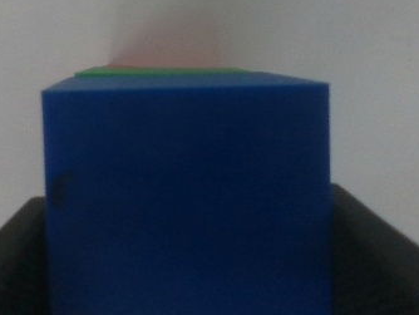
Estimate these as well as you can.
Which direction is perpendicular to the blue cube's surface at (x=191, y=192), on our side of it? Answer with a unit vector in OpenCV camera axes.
(0.09, 0.09, -0.99)

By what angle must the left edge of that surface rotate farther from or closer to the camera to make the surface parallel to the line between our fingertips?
Turn it farther from the camera by 3 degrees

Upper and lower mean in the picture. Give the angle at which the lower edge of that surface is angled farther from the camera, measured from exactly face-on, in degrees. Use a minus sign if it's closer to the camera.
9

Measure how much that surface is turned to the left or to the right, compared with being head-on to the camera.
Right by 4 degrees

